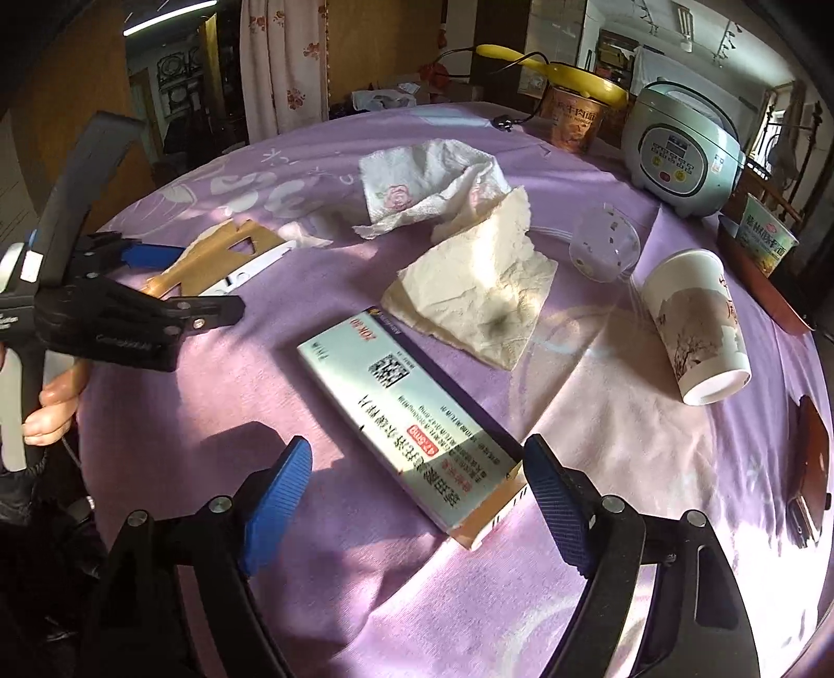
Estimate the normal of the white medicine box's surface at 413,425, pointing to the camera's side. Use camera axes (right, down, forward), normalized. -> (0.06, -0.63, -0.77)
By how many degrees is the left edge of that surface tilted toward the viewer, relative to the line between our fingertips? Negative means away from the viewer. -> 3
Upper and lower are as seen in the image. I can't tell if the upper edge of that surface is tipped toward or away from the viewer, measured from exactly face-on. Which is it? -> Away from the viewer
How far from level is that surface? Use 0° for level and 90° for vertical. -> 1°
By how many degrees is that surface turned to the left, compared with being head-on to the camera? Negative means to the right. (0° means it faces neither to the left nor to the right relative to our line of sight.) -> -3
